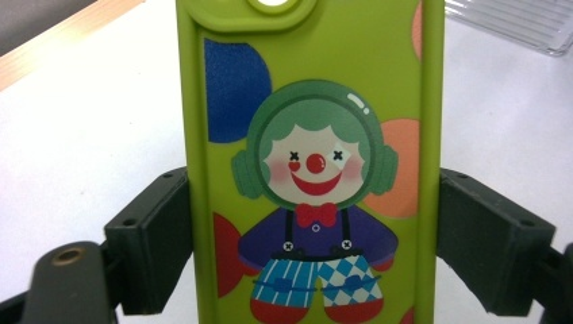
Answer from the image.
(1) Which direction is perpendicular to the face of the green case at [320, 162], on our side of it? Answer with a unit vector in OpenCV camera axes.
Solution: x=0.01, y=0.13, z=-0.99
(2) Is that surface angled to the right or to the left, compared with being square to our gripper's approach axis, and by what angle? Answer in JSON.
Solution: {"direction": "none", "degrees": 0}
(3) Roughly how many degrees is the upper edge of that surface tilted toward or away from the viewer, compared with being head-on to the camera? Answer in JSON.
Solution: {"direction": "toward", "degrees": 8}
